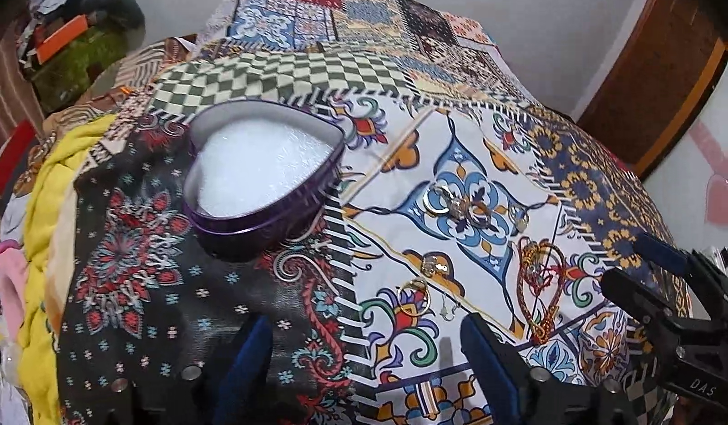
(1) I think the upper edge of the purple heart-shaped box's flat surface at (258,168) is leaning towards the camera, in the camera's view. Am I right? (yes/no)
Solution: No.
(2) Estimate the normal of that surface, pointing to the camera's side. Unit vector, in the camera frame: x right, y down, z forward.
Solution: (0.12, -0.58, -0.81)
